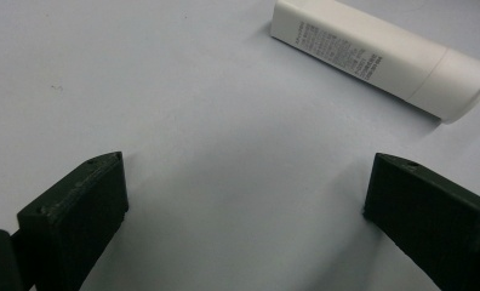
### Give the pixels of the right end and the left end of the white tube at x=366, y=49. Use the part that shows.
x=479, y=99 and x=274, y=9

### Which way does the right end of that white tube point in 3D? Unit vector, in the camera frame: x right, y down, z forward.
x=0.82, y=0.53, z=-0.24

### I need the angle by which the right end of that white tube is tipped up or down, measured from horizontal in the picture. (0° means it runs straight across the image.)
down by 24°

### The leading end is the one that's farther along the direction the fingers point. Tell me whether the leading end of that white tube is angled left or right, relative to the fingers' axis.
left

